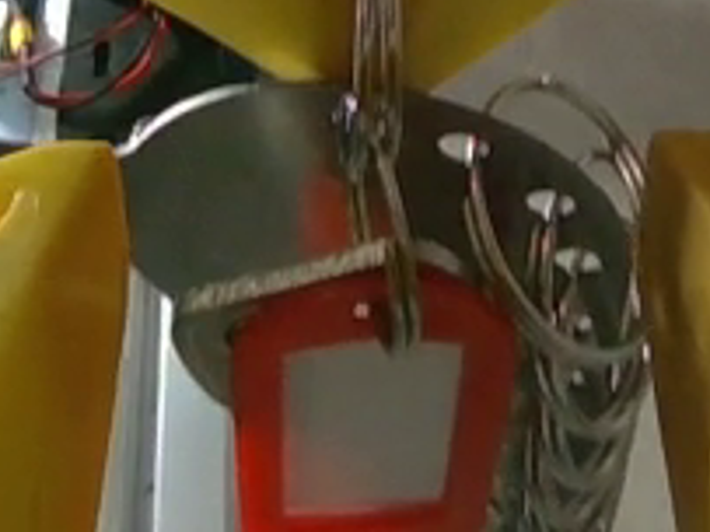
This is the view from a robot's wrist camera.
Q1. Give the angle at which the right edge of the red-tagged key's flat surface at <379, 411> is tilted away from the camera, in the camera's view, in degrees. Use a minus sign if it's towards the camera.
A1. 2

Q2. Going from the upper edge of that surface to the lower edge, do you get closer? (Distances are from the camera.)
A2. No.

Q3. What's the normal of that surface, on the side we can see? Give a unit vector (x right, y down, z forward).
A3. (0.00, 0.72, -0.70)

